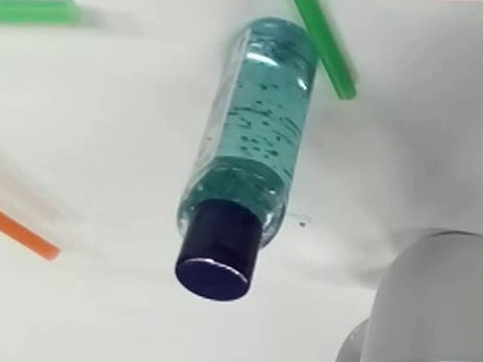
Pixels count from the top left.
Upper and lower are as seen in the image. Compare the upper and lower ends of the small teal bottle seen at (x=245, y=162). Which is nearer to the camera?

The lower end

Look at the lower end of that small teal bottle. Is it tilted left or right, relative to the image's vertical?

Left

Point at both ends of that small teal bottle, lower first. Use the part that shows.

(x=206, y=298) and (x=285, y=19)

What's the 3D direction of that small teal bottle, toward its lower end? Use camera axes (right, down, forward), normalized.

(-0.23, 0.72, -0.65)

